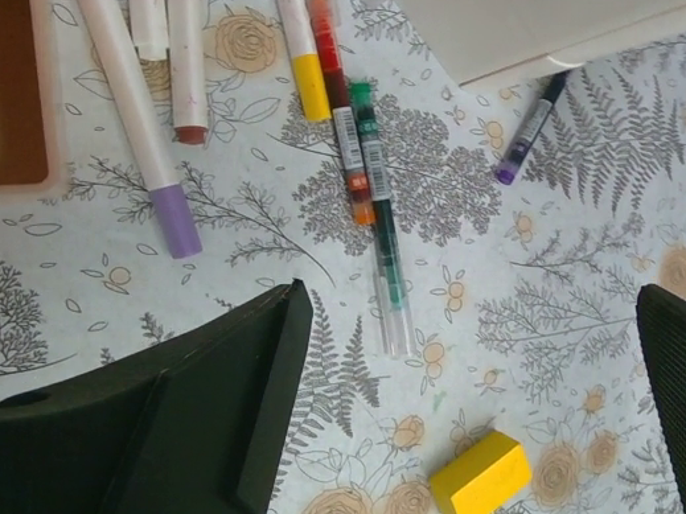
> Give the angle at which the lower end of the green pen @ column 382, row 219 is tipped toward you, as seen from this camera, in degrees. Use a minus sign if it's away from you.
-7
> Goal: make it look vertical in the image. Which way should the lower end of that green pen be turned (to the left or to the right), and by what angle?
Turn it 8 degrees left.
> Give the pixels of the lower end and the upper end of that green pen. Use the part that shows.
column 402, row 357 and column 363, row 81
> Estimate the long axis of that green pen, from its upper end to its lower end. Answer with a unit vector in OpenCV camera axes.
x=0.15, y=0.97, z=0.17
